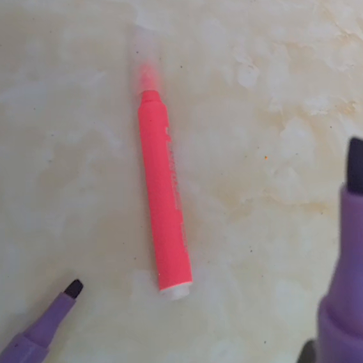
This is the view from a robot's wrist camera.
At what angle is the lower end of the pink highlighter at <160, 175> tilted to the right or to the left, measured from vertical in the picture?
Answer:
8° to the right
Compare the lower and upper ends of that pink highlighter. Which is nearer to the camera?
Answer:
The lower end
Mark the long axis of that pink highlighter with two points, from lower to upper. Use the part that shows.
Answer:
<177, 298> and <144, 54>
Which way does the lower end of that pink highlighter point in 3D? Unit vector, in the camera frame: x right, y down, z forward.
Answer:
x=0.17, y=0.95, z=-0.27
